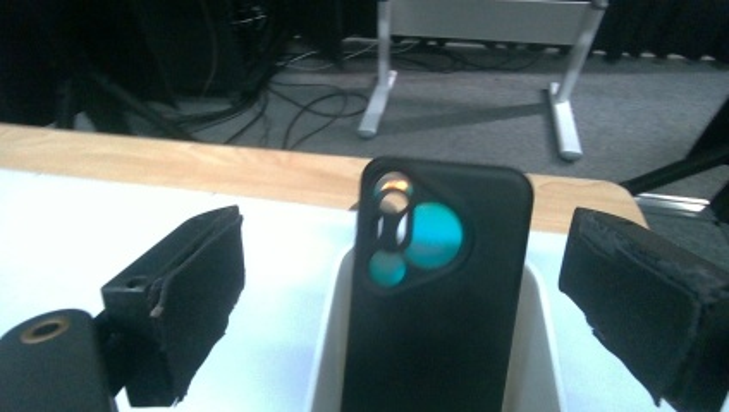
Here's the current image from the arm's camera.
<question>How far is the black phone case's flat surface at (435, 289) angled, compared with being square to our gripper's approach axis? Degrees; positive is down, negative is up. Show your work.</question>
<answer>Normal (right, down, forward): (-0.20, 0.08, -0.98)
Fingers: (-0.01, -0.31, 0.95)
Result: -13</answer>
